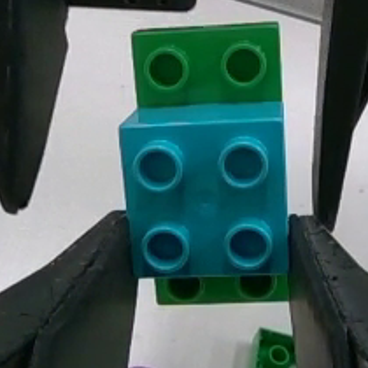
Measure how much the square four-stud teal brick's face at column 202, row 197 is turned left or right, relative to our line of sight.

6 deg left

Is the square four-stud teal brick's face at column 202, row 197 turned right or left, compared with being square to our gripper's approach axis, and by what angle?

4 deg left

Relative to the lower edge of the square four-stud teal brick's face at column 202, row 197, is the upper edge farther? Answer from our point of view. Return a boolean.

false

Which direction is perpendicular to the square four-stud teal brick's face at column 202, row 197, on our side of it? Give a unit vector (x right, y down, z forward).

x=-0.13, y=0.27, z=-0.95

